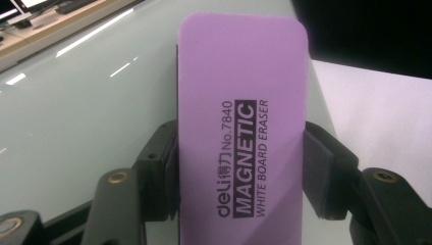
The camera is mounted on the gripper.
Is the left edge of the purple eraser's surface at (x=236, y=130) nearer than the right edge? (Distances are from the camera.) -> Yes
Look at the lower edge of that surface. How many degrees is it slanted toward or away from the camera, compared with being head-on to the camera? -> 5 deg away from the camera
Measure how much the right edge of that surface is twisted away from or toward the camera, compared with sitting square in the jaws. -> 5 deg away from the camera
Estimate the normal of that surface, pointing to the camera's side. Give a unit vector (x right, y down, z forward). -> x=0.09, y=0.06, z=-0.99
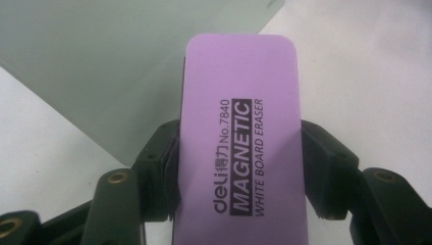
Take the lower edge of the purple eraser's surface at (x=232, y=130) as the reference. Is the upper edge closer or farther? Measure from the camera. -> Farther
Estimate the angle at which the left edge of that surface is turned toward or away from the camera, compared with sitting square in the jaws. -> 1 deg toward the camera
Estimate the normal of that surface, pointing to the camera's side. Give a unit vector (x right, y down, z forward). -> x=0.01, y=-0.19, z=-0.98
